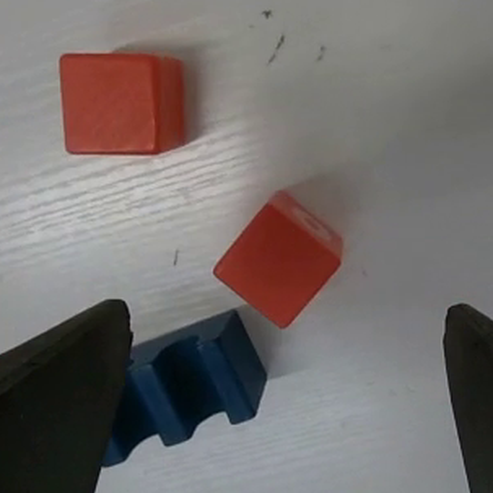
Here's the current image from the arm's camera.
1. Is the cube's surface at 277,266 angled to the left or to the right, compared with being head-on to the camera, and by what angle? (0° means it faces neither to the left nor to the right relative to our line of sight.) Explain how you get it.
Normal (right, down, forward): [-0.18, 0.21, -0.96]
Result: 8 degrees left
